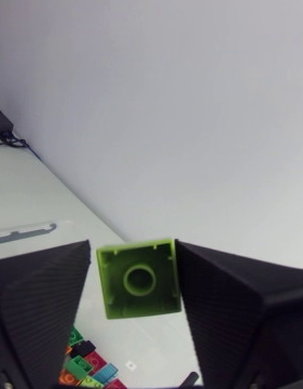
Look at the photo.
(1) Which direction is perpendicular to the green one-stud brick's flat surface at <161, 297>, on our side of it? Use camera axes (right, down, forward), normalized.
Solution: [0.03, -0.03, -1.00]
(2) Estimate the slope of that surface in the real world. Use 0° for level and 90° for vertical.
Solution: 64 degrees
